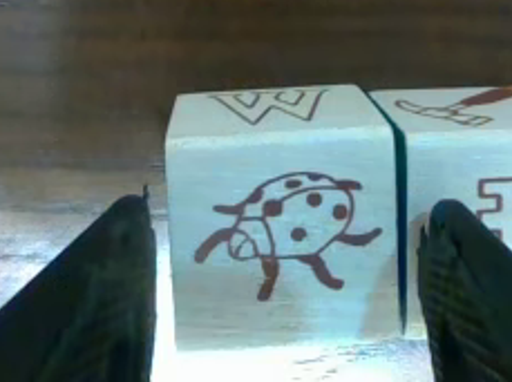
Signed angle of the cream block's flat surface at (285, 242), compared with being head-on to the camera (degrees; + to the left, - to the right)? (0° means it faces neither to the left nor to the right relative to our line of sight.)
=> -5
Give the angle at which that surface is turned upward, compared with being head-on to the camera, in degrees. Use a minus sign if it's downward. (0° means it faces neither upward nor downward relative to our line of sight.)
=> -21
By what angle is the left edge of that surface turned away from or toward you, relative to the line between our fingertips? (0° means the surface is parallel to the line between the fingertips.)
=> 5° toward me
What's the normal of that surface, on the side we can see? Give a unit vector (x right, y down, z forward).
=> (0.05, 0.30, -0.95)
